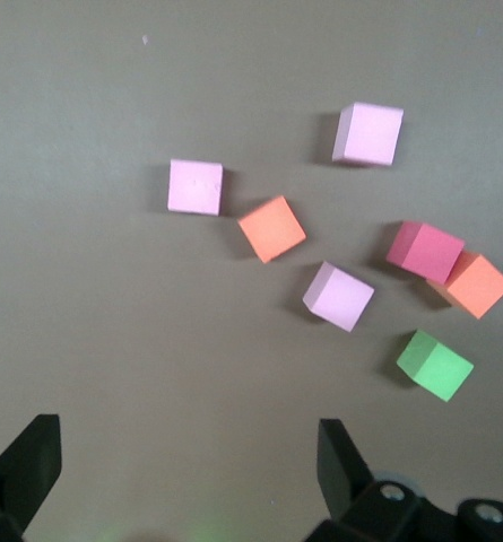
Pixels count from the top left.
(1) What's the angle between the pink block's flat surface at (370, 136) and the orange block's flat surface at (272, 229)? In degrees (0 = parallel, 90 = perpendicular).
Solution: 1°.
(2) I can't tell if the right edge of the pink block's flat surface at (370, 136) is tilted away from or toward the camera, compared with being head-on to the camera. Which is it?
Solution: Away.
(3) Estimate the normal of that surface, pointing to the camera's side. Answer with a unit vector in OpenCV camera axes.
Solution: (0.07, 0.17, -0.98)
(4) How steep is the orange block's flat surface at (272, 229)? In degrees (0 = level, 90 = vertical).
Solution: 1°.
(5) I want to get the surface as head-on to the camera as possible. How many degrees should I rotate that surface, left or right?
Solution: Turn it 7° left.
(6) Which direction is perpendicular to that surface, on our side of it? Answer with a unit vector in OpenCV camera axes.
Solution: (0.07, 0.16, -0.99)
